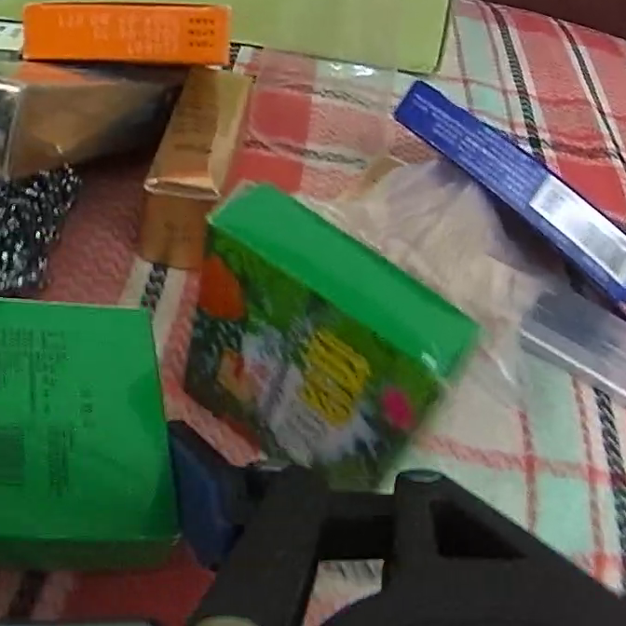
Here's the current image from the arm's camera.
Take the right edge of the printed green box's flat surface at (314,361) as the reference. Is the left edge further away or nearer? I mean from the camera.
further away
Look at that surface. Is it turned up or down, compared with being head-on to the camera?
down
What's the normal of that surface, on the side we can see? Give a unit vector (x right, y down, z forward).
x=-0.55, y=0.46, z=-0.70
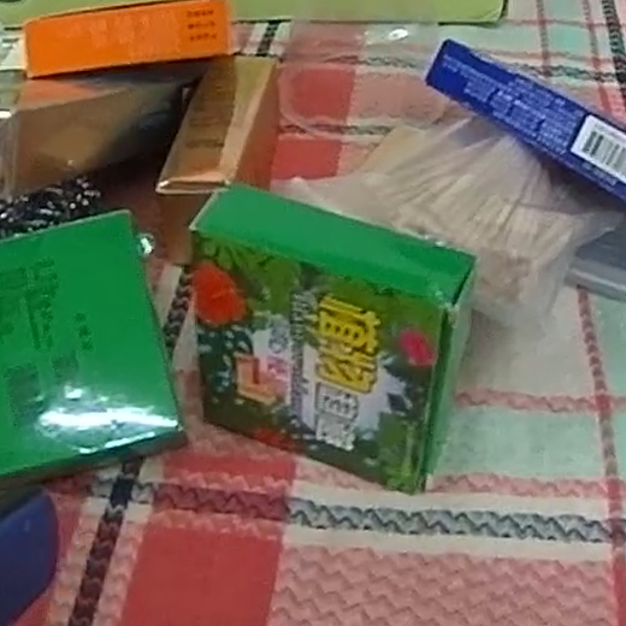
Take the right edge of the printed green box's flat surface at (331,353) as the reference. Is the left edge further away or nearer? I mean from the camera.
further away
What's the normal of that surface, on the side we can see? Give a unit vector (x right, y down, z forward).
x=-0.44, y=0.52, z=-0.74
